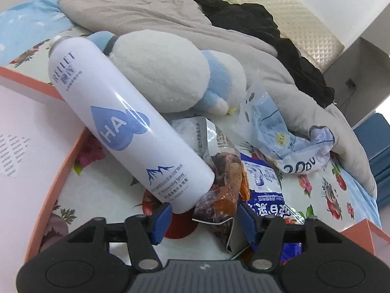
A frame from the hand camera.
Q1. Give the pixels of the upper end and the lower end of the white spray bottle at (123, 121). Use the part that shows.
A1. (57, 40) and (198, 200)

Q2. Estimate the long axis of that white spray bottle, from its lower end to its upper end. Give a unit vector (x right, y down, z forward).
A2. [-0.66, -0.73, -0.18]

